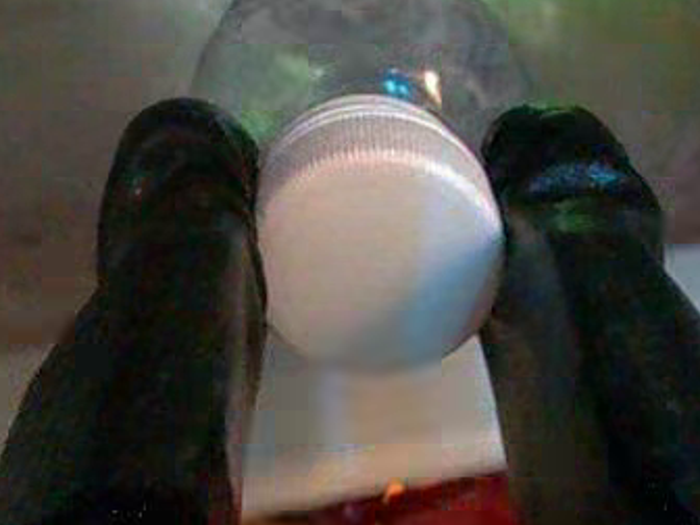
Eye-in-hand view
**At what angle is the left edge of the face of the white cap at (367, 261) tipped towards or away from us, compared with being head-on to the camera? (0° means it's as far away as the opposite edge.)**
Away by 1 degree

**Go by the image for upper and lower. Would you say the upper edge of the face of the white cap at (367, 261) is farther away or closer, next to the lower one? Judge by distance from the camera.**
Closer

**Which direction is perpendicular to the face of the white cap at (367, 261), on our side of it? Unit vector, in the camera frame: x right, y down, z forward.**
x=-0.04, y=0.36, z=-0.93

